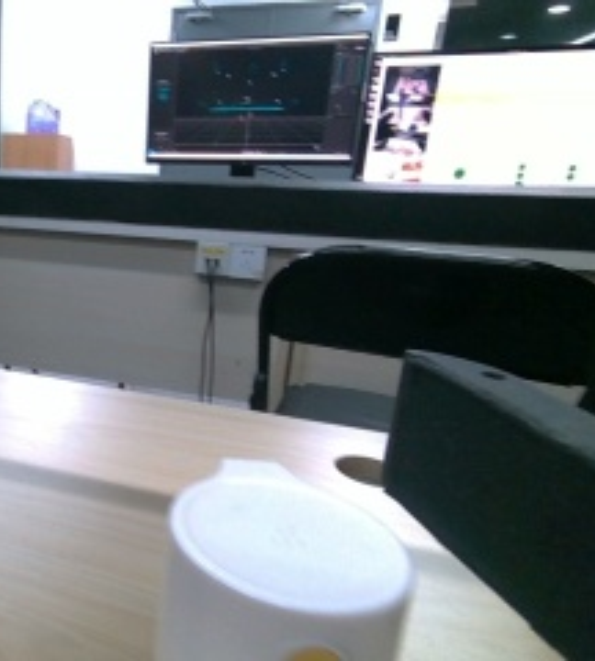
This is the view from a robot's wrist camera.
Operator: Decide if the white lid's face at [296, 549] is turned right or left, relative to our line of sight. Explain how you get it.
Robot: Normal (right, down, forward): x=0.12, y=-0.96, z=-0.24
Result: right
